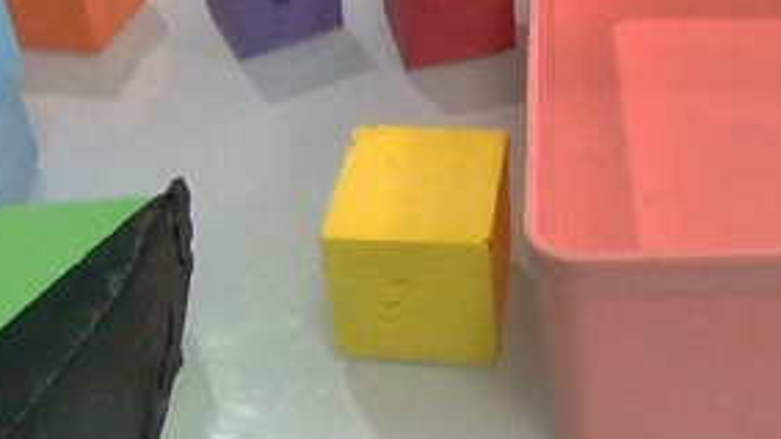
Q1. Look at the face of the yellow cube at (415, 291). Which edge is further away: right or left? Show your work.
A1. Normal (right, down, forward): x=-0.19, y=0.69, z=-0.70
Result: left

